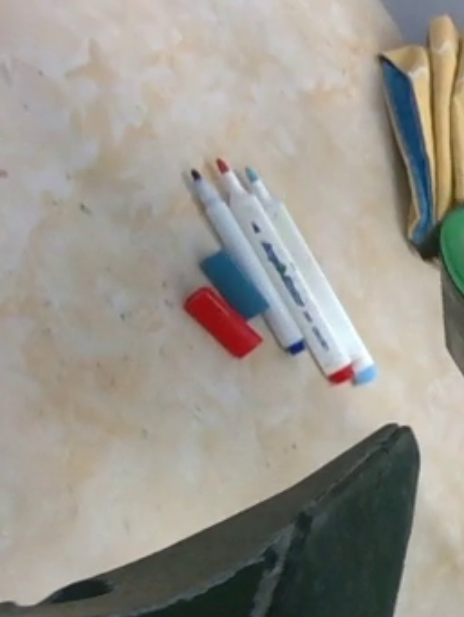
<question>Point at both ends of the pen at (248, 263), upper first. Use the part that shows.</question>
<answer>(192, 170) and (300, 351)</answer>
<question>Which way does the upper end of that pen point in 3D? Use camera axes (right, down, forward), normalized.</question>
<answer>[-0.48, -0.87, 0.05]</answer>
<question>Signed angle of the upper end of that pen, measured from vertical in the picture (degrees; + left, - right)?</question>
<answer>31</answer>
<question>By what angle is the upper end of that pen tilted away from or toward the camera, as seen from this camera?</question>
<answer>away by 5 deg</answer>
